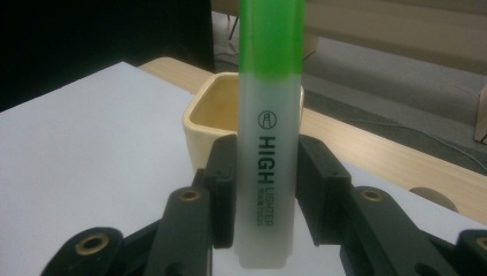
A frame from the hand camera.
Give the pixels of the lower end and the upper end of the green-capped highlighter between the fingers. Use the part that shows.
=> column 264, row 269 and column 273, row 0
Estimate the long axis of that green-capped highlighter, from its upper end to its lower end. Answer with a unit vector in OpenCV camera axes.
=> [-0.01, 0.99, 0.17]
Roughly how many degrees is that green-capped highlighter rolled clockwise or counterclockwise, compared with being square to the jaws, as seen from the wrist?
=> 0°
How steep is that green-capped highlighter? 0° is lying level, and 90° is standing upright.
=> 56°
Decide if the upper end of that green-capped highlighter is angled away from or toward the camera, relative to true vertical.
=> Away from the camera
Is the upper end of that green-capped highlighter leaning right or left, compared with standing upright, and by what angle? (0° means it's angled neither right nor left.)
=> Left by 4°
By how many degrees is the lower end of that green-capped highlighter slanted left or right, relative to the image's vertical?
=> Left by 2°
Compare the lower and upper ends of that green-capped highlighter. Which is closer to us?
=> The upper end
